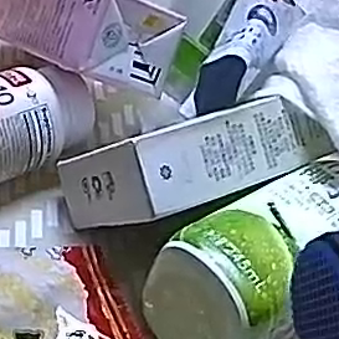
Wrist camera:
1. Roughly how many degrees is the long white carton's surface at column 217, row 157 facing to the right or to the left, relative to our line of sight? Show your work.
Normal (right, down, forward): (0.49, -0.14, -0.86)
Result: to the right by 33 deg
